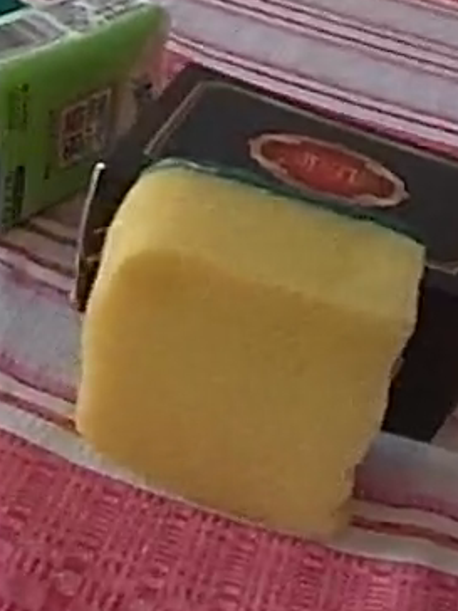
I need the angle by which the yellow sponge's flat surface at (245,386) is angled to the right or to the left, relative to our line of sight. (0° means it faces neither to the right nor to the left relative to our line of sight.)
13 degrees to the left

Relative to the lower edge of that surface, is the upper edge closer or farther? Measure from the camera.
closer

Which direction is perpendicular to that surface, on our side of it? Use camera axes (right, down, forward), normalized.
x=-0.17, y=0.65, z=-0.74

